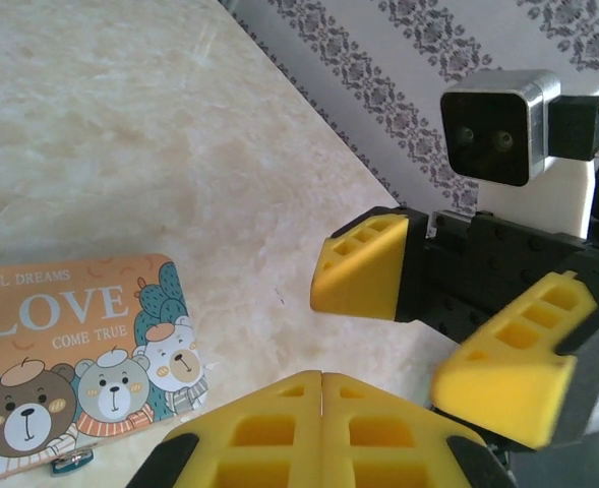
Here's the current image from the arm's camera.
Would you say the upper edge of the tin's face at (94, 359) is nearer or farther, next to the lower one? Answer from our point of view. farther
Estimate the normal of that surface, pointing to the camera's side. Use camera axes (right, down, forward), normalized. x=0.49, y=-0.49, z=-0.72
